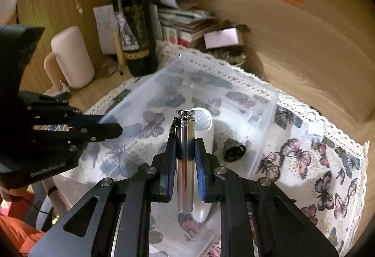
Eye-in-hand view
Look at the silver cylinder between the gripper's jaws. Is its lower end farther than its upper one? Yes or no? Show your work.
Ends: lower (186, 213); upper (184, 110)
Axis, upper to lower (right, down, forward): x=0.01, y=1.00, z=0.09
Result: Yes.

